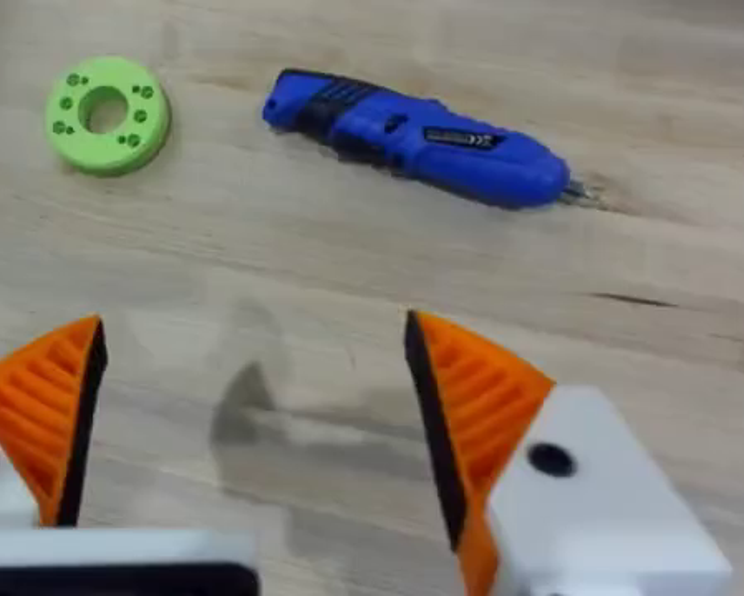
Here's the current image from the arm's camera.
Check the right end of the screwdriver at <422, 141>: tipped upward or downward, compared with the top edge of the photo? Down.
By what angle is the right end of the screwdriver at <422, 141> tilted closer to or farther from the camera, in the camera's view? 1° closer.
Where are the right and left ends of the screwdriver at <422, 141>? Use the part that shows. <590, 199> and <269, 88>
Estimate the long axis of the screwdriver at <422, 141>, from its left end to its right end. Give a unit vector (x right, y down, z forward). [0.93, 0.38, 0.01]
